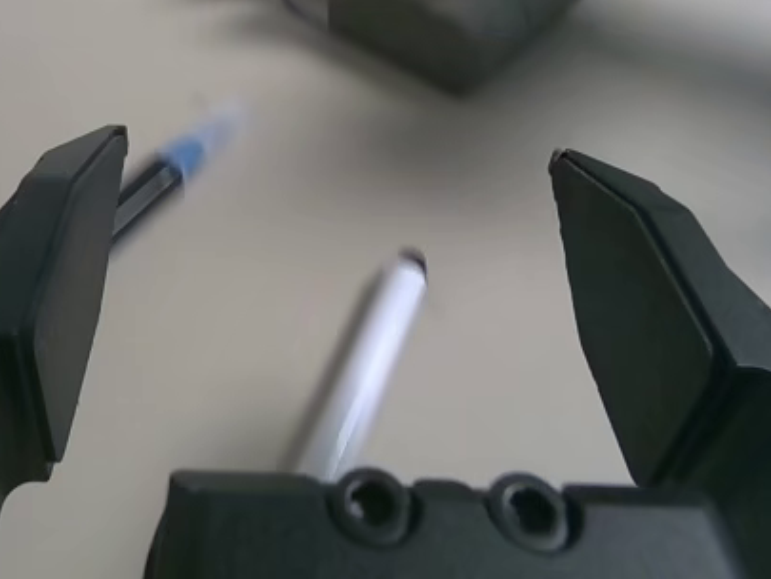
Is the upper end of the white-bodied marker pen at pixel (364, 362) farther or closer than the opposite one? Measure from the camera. Farther
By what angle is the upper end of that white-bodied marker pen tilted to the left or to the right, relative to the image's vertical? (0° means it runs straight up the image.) Right by 24 degrees
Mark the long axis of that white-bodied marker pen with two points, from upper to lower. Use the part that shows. (414, 250) and (310, 482)
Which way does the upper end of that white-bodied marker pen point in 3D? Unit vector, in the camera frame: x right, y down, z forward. x=0.35, y=-0.73, z=0.59
